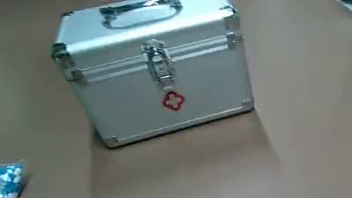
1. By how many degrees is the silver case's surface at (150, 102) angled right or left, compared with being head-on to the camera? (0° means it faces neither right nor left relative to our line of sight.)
right by 2°
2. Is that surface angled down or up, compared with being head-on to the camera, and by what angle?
down by 27°
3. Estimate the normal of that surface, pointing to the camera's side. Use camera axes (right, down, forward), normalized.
(0.09, 0.44, -0.89)
